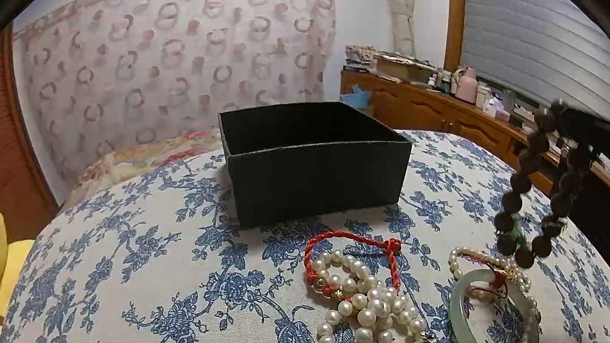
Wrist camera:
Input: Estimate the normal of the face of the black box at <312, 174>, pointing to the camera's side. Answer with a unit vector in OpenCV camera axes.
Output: x=0.31, y=0.45, z=-0.84
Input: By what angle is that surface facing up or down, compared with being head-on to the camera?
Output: 30° down
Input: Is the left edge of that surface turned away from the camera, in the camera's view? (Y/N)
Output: N
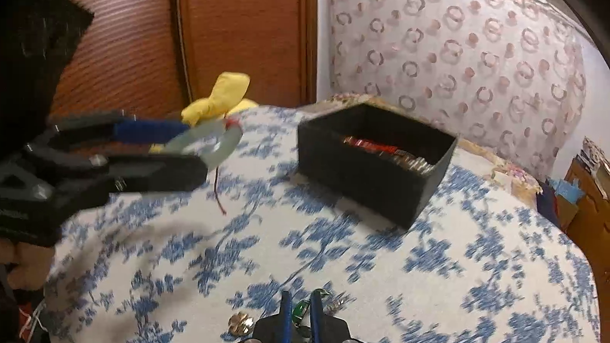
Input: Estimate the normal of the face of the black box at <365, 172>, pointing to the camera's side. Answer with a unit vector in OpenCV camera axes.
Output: x=-0.67, y=0.42, z=-0.61
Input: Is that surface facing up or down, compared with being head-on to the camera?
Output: down
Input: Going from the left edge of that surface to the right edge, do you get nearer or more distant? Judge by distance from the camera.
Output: nearer
